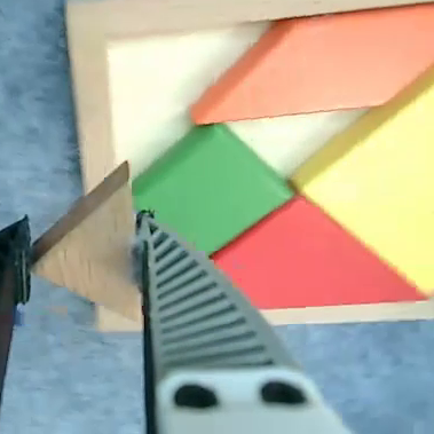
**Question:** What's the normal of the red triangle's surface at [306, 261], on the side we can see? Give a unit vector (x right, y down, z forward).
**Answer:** (0.15, 0.64, -0.76)

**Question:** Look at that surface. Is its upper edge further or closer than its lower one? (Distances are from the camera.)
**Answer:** closer

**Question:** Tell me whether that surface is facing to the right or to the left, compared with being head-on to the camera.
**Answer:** right

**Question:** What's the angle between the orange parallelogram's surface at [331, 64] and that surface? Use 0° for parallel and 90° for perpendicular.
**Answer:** 3°

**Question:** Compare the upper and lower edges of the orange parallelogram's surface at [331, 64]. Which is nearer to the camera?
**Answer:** upper

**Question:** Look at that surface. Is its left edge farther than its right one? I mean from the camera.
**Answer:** no

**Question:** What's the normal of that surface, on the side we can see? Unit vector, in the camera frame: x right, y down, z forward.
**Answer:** (0.19, 0.64, -0.74)

